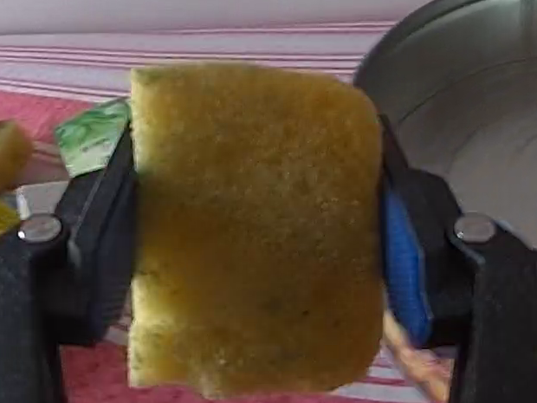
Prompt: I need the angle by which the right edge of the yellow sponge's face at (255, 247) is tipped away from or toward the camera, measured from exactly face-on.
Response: Away from the camera by 2°

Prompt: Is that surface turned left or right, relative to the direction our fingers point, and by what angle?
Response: Right by 1°

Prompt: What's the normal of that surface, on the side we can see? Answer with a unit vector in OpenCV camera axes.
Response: [0.05, 0.03, -1.00]

